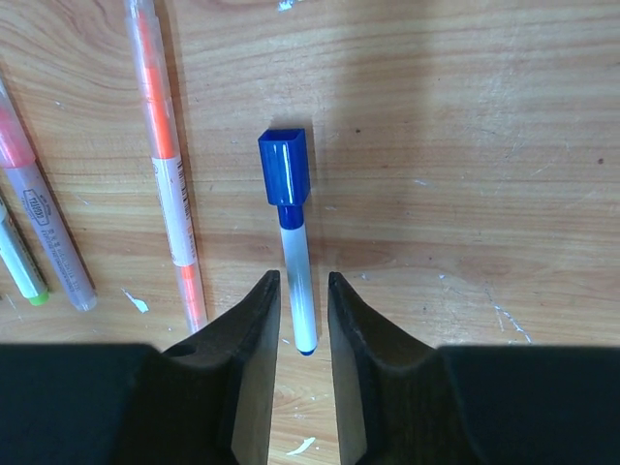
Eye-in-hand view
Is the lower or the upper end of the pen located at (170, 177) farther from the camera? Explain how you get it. Ends: upper (137, 0); lower (199, 331)
Axis, lower to upper (right, down, forward): (0.03, -0.83, -0.55)
Result: Lower.
